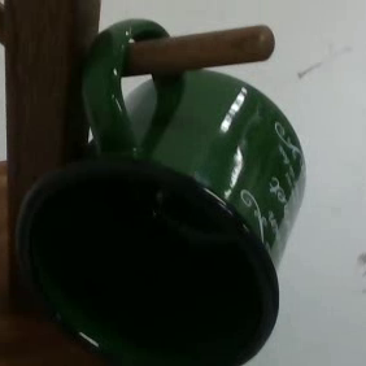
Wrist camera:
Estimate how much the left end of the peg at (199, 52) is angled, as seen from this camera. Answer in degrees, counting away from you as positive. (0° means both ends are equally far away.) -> 29
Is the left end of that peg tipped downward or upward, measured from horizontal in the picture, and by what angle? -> 7 degrees down
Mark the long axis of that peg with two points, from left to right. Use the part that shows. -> (126, 61) and (274, 42)
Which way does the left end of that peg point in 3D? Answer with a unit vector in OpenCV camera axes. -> [-0.86, 0.01, 0.50]
